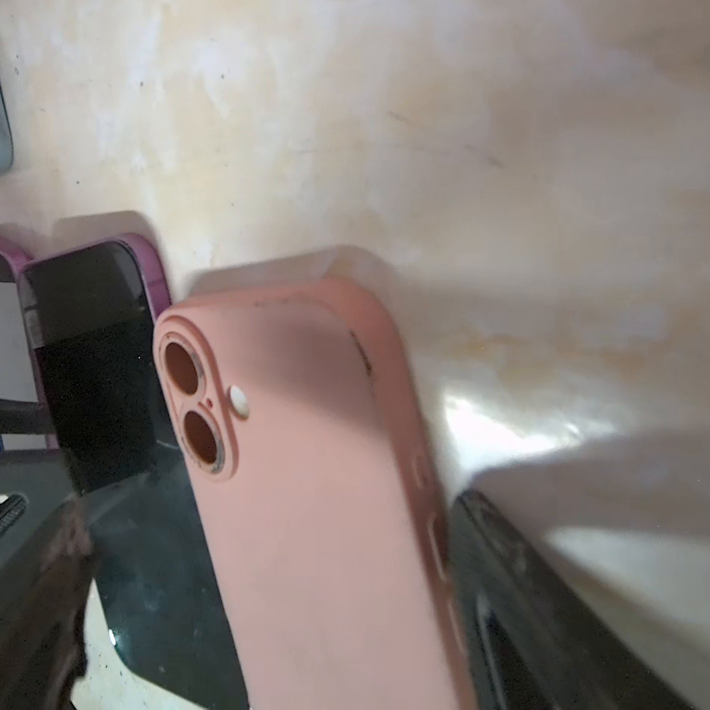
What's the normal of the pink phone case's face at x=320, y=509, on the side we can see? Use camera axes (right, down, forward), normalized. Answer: x=-0.54, y=0.38, z=-0.75
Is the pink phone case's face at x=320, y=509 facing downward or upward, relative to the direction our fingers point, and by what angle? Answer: up by 10°
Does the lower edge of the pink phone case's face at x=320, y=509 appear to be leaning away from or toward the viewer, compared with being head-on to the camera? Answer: away
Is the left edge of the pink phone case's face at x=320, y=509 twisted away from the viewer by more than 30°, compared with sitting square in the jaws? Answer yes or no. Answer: yes
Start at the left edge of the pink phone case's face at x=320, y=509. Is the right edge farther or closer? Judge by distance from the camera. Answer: closer
